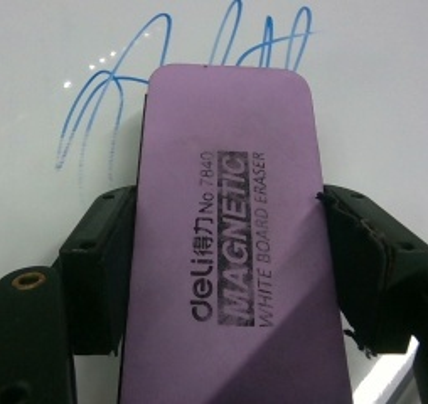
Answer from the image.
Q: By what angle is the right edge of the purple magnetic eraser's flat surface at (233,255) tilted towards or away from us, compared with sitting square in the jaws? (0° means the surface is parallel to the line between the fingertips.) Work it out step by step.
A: Normal (right, down, forward): x=0.08, y=-0.37, z=-0.93
Line between the fingertips: x=1.00, y=0.01, z=0.05
Result: Away from us by 2°.
